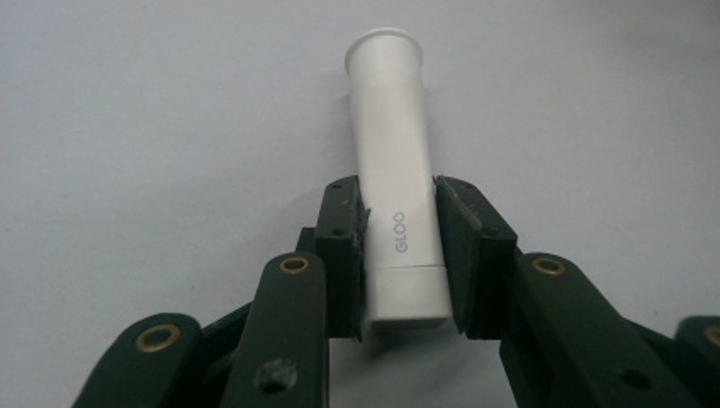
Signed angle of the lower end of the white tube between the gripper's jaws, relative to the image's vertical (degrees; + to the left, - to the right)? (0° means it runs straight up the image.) -6
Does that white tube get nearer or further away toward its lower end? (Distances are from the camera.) nearer
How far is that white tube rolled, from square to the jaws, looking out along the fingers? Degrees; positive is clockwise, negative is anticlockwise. -5
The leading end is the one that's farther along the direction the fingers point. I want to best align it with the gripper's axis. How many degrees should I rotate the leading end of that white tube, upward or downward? turn it 53 deg downward
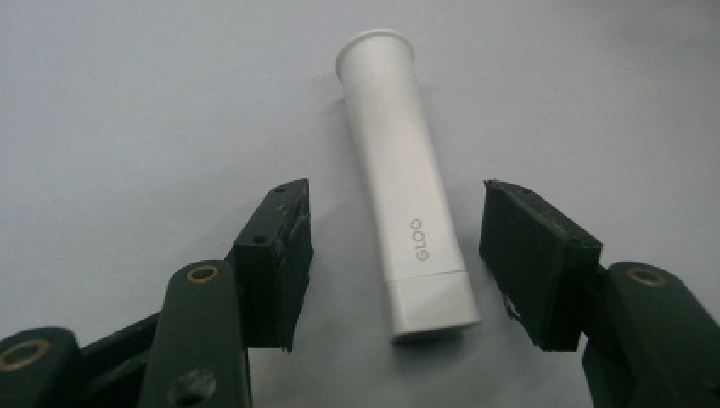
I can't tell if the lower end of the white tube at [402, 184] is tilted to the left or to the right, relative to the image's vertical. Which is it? to the right
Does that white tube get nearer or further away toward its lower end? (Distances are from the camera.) nearer
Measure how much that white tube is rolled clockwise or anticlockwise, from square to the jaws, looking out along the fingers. 12 deg anticlockwise
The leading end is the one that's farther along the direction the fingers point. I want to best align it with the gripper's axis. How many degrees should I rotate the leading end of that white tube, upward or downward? turn it 46 deg downward
